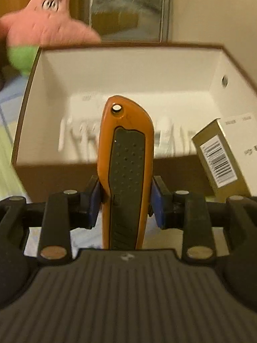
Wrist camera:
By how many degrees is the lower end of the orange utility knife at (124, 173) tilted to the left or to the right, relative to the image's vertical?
to the left by 2 degrees

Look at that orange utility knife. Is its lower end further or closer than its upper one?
further

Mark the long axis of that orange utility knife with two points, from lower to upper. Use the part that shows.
(121, 249) and (127, 95)

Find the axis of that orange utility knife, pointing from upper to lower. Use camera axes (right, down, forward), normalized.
(-0.04, 0.99, 0.13)

